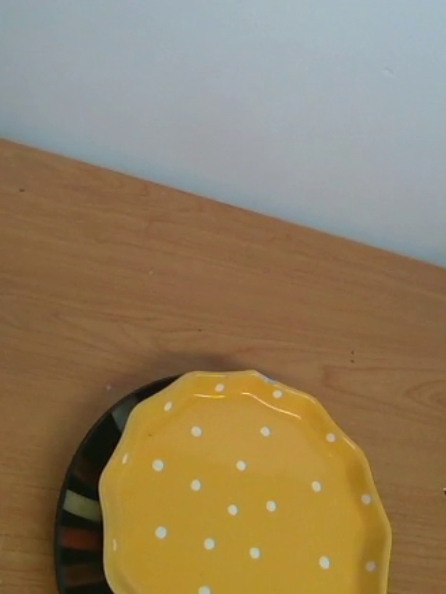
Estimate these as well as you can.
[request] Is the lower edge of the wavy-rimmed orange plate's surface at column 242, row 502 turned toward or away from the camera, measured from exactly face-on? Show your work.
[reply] Normal (right, down, forward): (0.34, -0.56, -0.76)
Result: Toward
